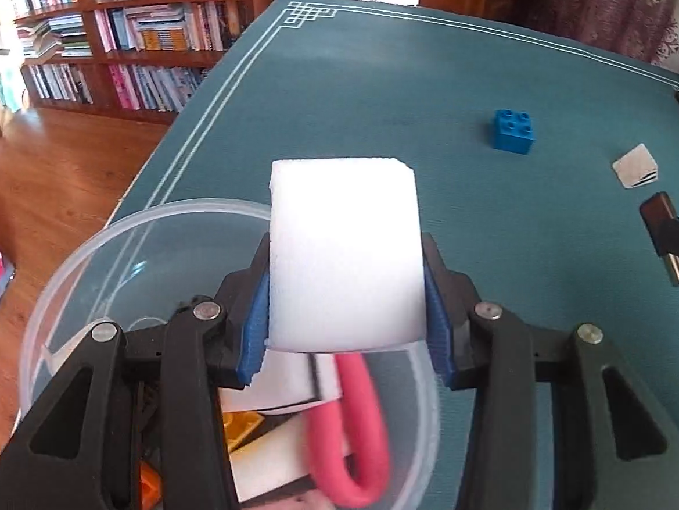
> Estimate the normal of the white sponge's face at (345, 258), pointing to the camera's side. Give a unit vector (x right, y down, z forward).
x=0.05, y=-0.24, z=-0.97
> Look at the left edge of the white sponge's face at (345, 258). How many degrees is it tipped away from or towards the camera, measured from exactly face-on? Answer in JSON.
{"direction": "towards", "degrees": 4}
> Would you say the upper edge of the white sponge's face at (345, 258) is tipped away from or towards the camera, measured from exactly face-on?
away
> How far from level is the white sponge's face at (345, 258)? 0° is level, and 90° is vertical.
15 degrees
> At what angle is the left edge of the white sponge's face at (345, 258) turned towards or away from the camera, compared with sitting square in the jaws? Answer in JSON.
{"direction": "towards", "degrees": 3}
